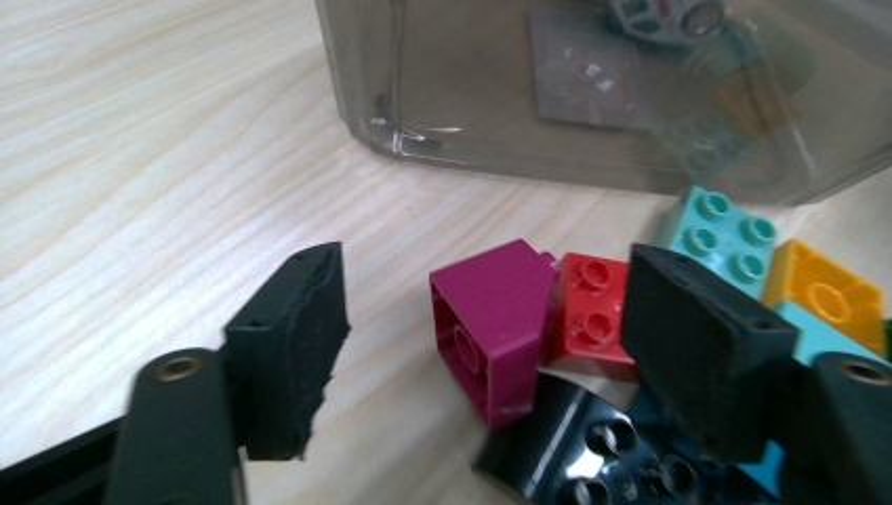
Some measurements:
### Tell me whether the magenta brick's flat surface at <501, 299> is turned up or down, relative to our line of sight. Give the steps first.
Normal (right, down, forward): (-0.06, -0.71, -0.70)
Result: Up

